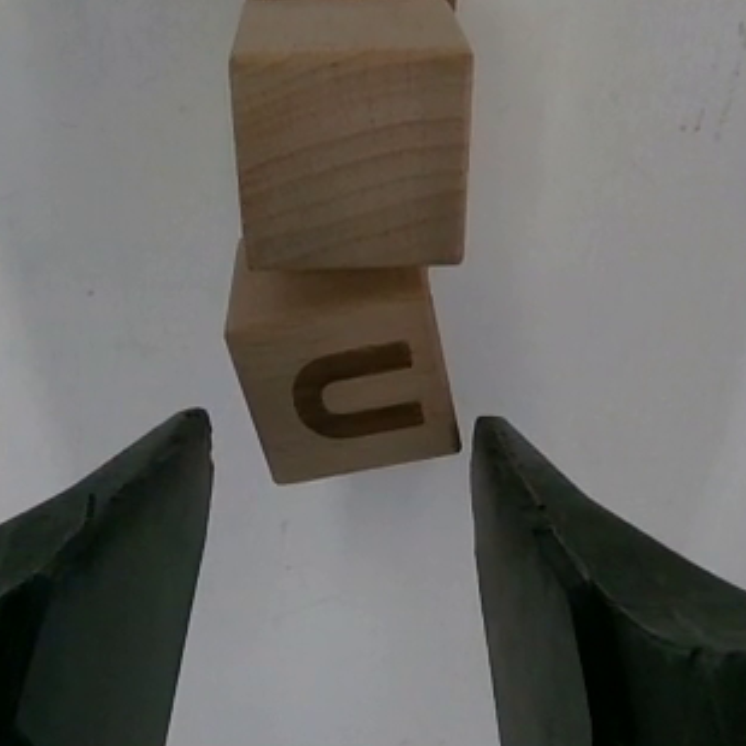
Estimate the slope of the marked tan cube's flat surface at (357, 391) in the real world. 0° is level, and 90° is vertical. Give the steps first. Normal (right, down, forward): [0.08, 0.57, -0.81]
Up: [0.04, 0.58, -0.81]
Result: 2 degrees
